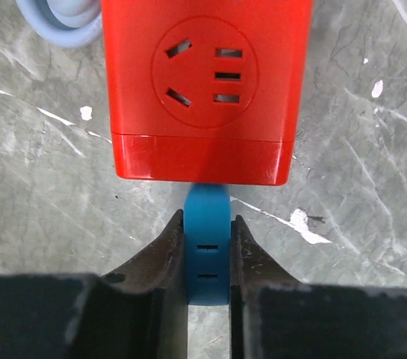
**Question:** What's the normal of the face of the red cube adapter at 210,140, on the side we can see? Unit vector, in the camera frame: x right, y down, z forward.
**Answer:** [-0.06, 0.40, -0.91]

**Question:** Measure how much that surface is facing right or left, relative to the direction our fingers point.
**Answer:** 1 degree right

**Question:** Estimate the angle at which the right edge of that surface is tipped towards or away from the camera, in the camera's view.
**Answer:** 2 degrees towards

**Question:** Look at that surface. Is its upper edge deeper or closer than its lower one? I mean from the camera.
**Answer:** closer

